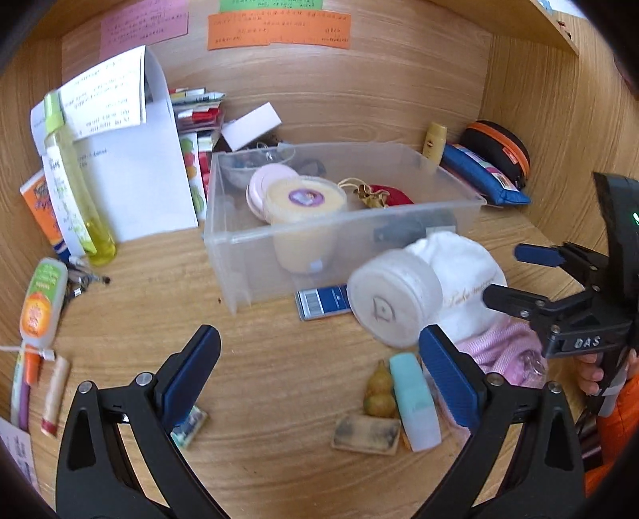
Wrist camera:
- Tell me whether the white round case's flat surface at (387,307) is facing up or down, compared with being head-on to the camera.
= down
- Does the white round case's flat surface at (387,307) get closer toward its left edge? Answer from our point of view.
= no
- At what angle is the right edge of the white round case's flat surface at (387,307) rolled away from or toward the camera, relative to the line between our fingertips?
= toward by 46 deg
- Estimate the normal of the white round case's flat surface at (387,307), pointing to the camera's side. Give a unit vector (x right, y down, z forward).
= x=-0.72, y=0.41, z=-0.56
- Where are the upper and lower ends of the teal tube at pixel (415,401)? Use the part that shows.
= (401,352) and (426,449)
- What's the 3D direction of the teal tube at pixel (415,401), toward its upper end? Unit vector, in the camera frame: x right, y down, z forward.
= x=-0.09, y=-0.67, z=0.74
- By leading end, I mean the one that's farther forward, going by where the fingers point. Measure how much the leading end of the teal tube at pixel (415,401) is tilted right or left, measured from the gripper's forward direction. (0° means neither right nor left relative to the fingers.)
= left by 6 deg
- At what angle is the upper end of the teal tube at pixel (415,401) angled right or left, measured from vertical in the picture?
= left by 15 deg
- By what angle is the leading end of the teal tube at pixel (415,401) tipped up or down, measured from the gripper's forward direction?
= up by 26 deg
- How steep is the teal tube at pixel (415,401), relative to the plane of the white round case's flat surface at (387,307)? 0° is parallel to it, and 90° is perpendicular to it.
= 38 deg
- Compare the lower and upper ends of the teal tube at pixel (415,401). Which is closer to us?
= lower
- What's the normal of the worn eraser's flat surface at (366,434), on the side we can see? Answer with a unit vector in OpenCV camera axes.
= x=0.00, y=-0.70, z=-0.71
